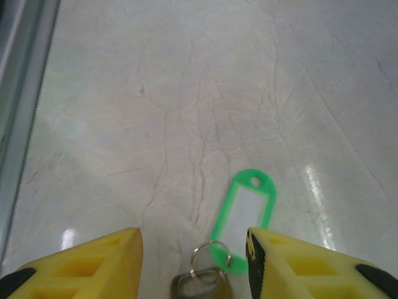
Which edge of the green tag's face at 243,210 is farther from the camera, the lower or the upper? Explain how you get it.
Normal (right, down, forward): (0.12, -0.40, -0.91)
Result: Upper.

